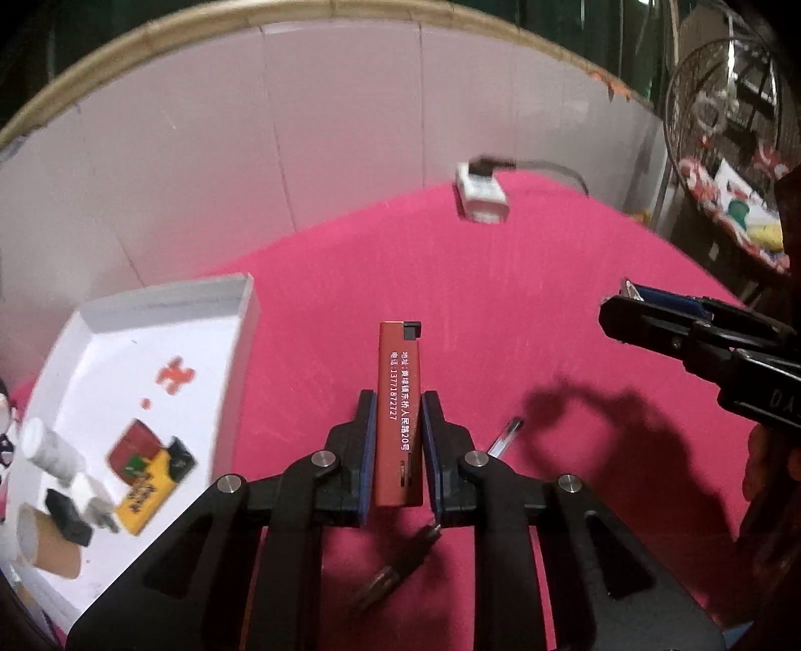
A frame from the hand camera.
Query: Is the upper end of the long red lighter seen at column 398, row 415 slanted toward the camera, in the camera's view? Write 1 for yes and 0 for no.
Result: 0
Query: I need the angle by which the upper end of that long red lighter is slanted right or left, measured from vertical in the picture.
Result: Right by 1 degree
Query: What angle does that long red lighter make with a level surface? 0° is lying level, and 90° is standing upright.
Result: 10 degrees
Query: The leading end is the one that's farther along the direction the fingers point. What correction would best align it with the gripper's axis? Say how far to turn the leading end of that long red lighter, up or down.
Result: Turn it down by 43 degrees
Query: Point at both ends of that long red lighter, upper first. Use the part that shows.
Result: column 399, row 321 and column 396, row 507
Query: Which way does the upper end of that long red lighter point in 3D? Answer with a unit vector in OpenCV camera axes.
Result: (0.01, -0.84, 0.54)
